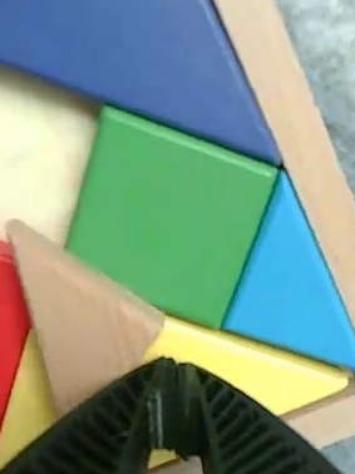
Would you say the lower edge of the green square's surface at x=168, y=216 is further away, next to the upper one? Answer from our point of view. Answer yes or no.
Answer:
Yes.
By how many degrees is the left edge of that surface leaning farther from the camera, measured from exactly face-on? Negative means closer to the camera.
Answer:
4
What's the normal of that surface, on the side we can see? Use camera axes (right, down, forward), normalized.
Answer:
(-0.05, 0.23, -0.97)
